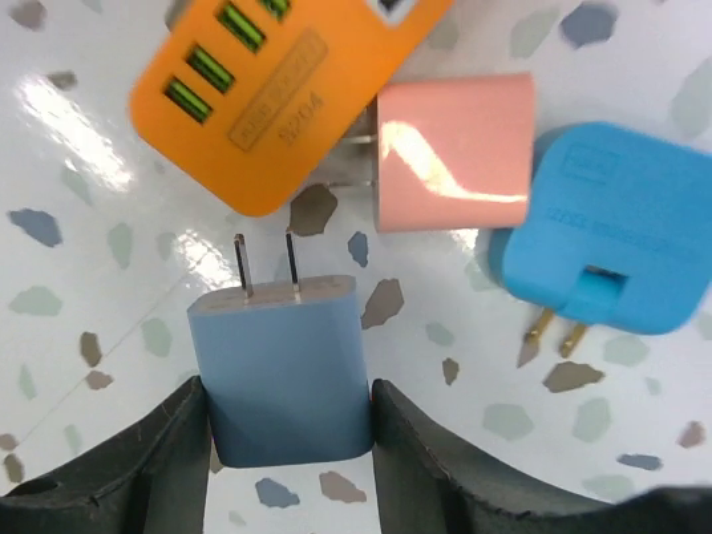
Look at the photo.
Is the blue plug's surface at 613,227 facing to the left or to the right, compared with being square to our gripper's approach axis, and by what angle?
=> 4 degrees left.
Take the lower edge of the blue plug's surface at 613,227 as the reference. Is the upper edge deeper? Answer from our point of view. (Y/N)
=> N
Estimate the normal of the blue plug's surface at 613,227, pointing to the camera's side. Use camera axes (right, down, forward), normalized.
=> x=0.05, y=0.19, z=-0.98
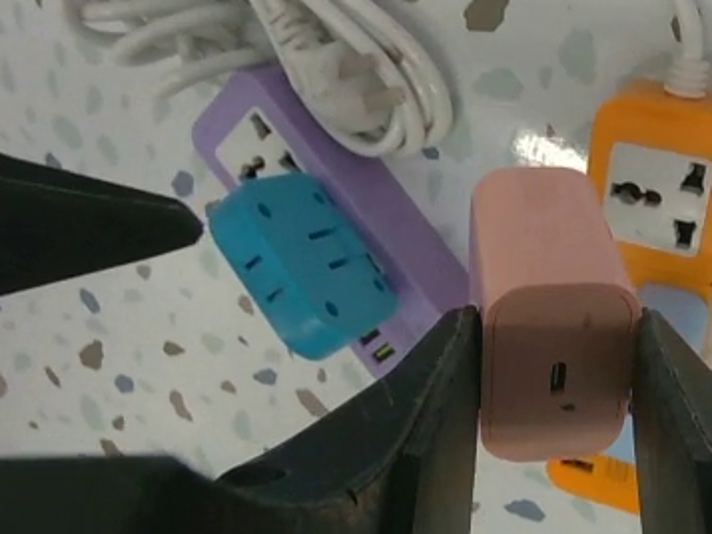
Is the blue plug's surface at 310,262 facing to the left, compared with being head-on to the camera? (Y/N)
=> N
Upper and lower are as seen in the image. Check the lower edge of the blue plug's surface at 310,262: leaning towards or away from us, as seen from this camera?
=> Towards.
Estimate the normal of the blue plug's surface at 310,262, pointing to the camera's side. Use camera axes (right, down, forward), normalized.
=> x=0.70, y=-0.52, z=-0.49
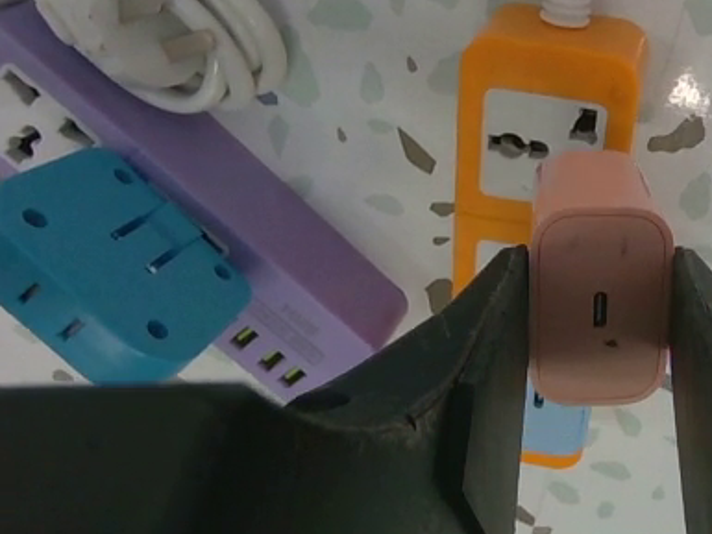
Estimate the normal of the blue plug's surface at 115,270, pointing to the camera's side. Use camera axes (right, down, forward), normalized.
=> x=0.68, y=-0.55, z=-0.48
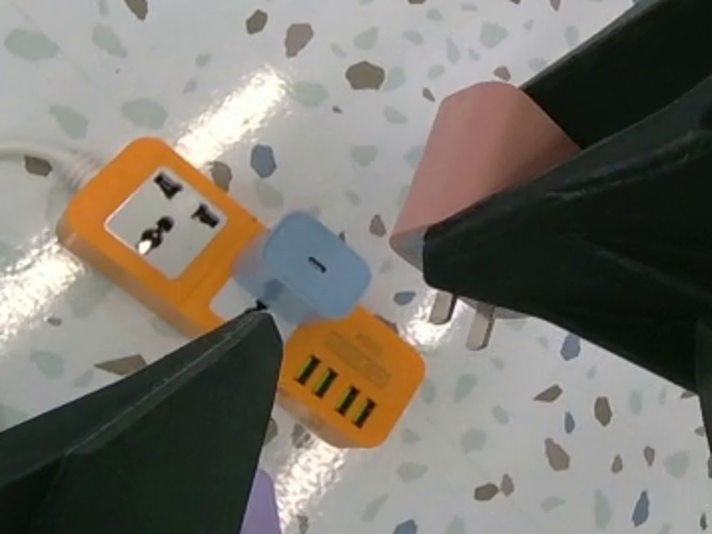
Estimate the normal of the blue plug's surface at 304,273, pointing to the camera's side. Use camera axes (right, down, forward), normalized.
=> x=0.34, y=-0.10, z=-0.94
